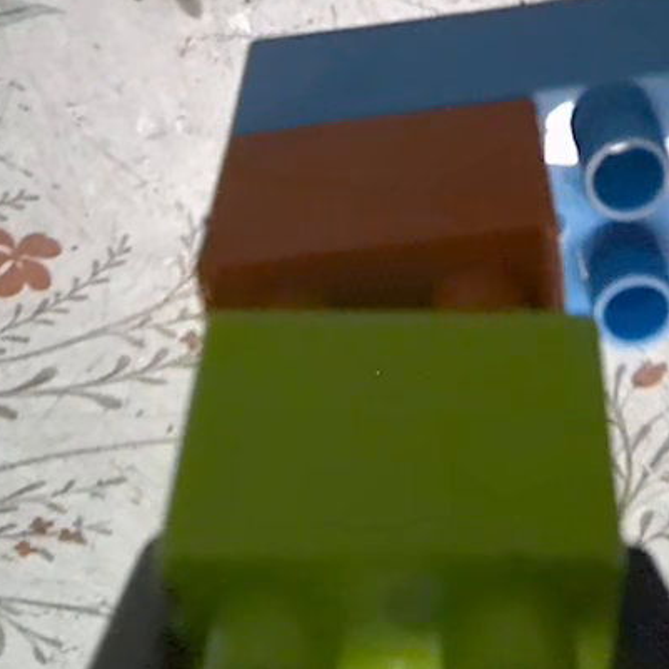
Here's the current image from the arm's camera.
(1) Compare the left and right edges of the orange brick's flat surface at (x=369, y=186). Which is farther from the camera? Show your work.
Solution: Normal (right, down, forward): x=-0.16, y=-0.70, z=-0.69
Result: The left edge.
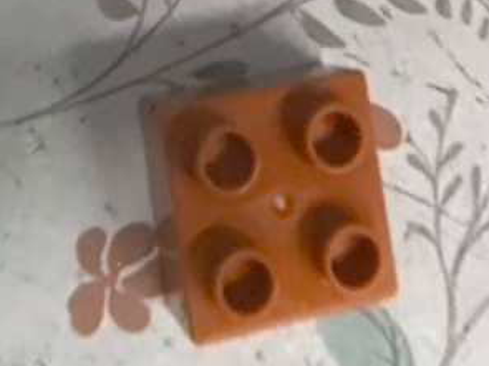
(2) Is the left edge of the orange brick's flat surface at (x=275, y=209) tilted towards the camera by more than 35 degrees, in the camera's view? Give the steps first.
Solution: Normal (right, down, forward): x=0.28, y=0.11, z=-0.95
Result: No.
